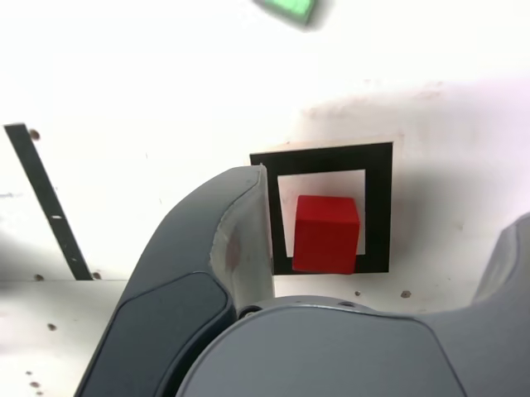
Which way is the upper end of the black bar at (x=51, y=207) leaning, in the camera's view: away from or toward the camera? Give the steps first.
Ends: upper (x=13, y=124); lower (x=85, y=282)
Axis, lower to upper (right, down, forward): [-0.14, -0.91, -0.40]
Result: Toward the camera

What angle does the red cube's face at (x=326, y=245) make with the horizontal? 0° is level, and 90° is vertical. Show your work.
Normal (right, down, forward): [-0.16, 0.38, -0.91]
Up: [-0.14, 0.41, -0.90]
Result: 3 deg

